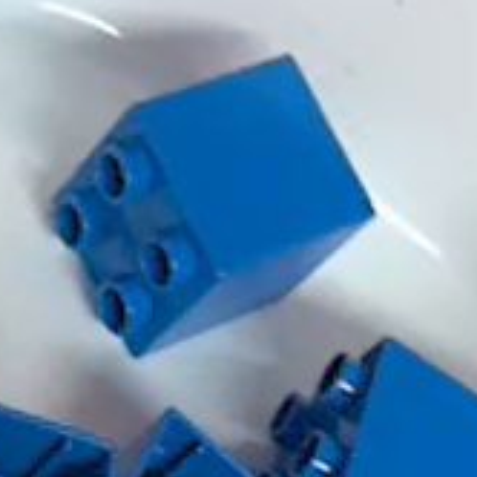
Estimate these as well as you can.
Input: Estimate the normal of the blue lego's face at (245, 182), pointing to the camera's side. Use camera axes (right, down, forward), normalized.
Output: (0.47, -0.47, -0.75)
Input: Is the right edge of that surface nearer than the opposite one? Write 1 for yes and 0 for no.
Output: 0
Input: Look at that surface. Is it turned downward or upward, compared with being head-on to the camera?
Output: up
